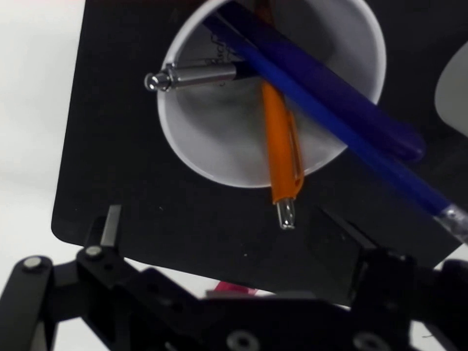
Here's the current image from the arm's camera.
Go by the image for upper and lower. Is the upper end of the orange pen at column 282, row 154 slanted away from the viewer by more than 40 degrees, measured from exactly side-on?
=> No.
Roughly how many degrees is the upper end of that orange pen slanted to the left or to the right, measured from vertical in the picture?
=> 6 degrees left.
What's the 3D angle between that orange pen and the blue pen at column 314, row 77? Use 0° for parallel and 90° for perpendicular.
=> 35 degrees.
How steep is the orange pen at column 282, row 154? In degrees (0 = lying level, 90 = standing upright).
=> 51 degrees.
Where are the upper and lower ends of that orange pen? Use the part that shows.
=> column 274, row 78 and column 290, row 229
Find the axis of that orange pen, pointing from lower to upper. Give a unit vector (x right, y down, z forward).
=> (-0.06, -0.96, 0.28)
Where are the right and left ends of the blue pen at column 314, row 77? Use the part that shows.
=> column 418, row 160 and column 222, row 3
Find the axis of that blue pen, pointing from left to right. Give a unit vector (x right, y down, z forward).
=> (0.61, 0.73, -0.32)
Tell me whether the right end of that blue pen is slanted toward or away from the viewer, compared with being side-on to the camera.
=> Toward.
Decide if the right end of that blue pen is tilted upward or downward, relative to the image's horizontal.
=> Down.
